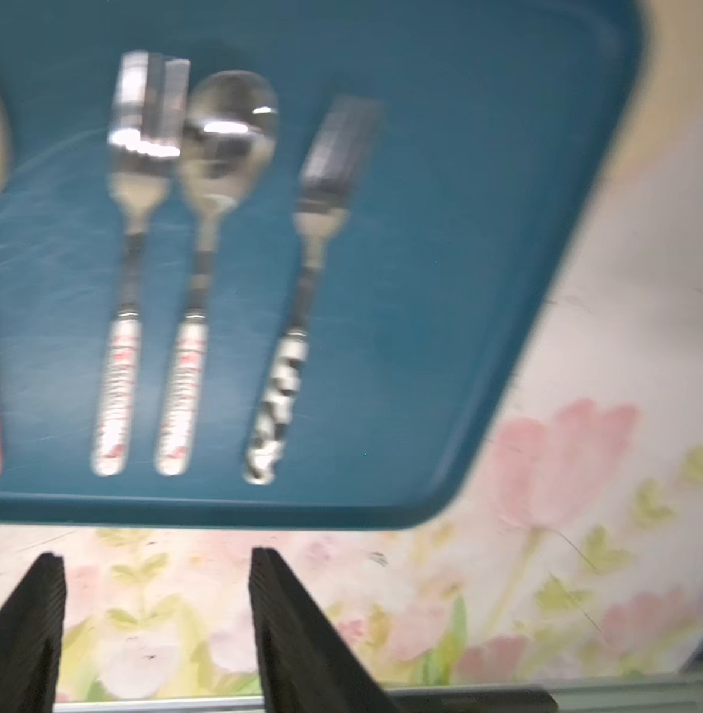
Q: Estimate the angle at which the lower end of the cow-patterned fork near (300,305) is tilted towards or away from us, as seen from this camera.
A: away from us by 12°
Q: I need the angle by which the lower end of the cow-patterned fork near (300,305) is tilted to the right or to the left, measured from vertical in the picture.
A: to the left by 13°
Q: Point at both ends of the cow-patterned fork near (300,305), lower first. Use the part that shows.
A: (259,486) and (347,96)
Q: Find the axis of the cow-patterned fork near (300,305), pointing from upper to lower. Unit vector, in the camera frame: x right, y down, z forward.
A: (-0.25, 0.93, 0.25)
